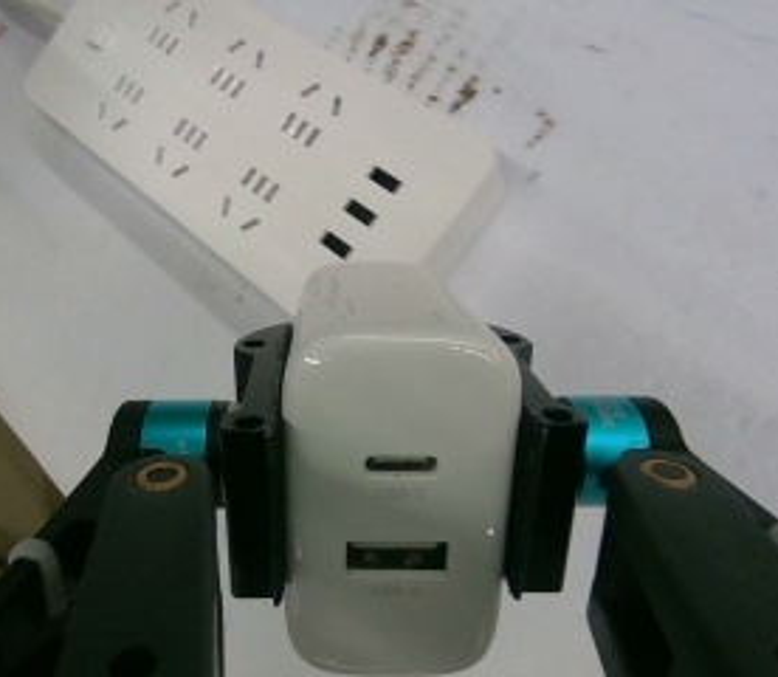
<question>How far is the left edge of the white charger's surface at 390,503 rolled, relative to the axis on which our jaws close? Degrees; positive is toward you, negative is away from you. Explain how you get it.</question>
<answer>Normal (right, down, forward): [0.09, 0.26, -0.96]
Line between the fingertips: [0.99, 0.01, 0.13]
Result: -2</answer>
